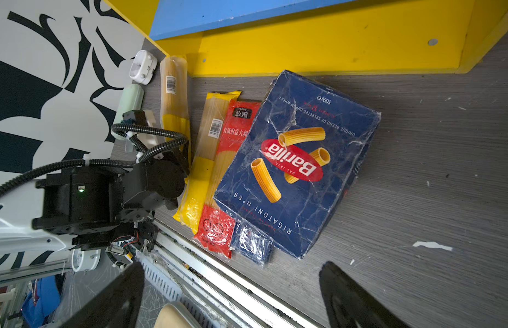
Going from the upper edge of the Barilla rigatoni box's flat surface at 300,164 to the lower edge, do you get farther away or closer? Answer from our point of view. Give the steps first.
Normal (right, down, forward): (-0.16, -0.18, -0.97)
Result: Closer

